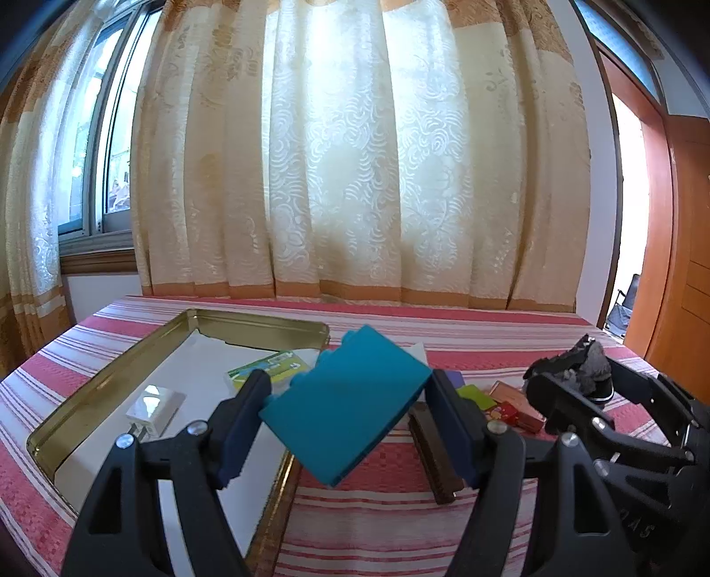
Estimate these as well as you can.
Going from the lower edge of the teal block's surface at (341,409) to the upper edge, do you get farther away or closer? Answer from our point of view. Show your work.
Normal (right, down, forward): [0.02, -0.72, -0.70]
Result: Farther away
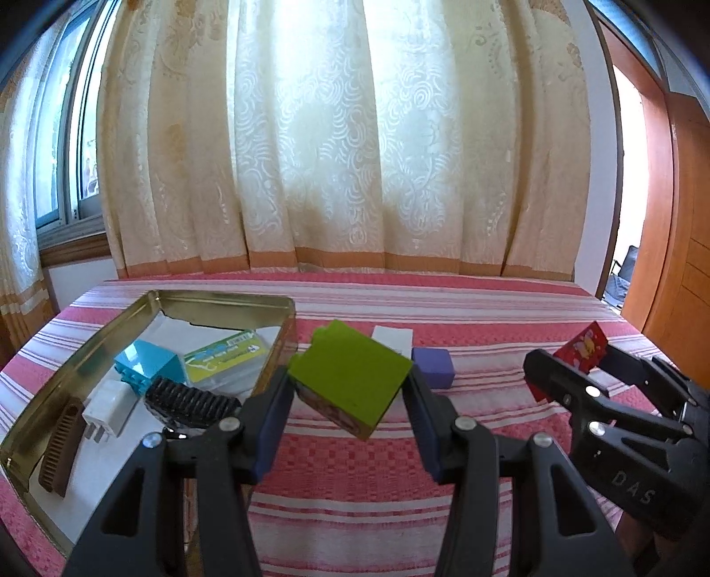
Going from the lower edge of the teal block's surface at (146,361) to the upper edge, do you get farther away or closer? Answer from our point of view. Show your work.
Normal (right, down, forward): [0.06, -0.91, -0.41]
Result: Farther away
